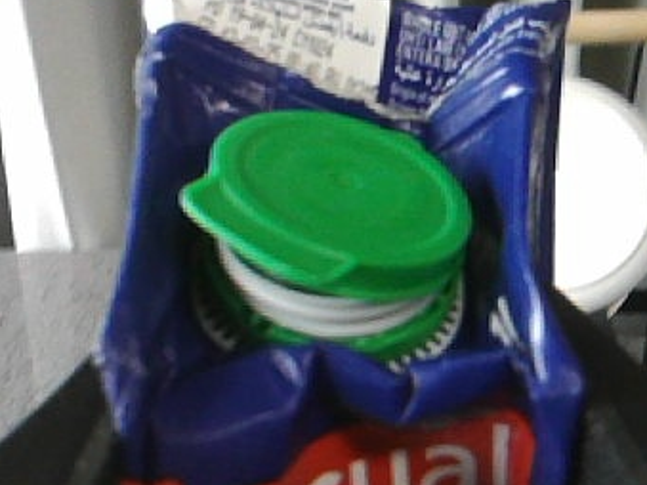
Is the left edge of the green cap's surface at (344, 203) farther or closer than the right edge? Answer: Closer.
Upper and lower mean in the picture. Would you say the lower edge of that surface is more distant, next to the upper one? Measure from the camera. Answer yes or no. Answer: No.
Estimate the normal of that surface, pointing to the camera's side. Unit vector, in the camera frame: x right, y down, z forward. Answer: (0.18, -0.75, -0.64)
